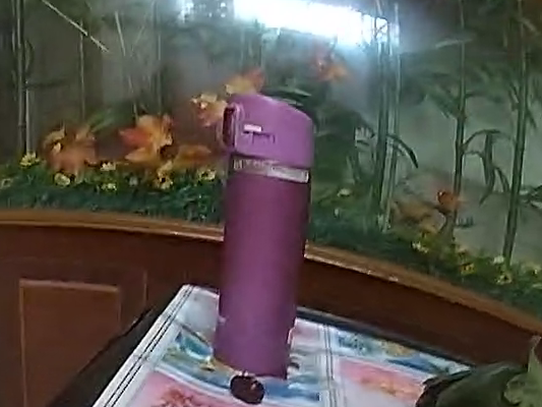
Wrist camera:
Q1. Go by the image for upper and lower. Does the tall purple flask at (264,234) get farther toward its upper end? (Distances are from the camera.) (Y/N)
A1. N

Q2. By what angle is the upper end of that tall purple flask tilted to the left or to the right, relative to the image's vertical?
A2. to the right by 5 deg

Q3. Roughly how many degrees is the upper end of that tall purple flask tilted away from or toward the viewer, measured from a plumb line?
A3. toward the viewer by 1 deg

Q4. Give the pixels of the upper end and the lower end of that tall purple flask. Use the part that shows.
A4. (272,97) and (248,373)

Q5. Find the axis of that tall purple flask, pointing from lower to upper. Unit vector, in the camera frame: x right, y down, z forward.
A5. [0.13, -0.99, -0.10]

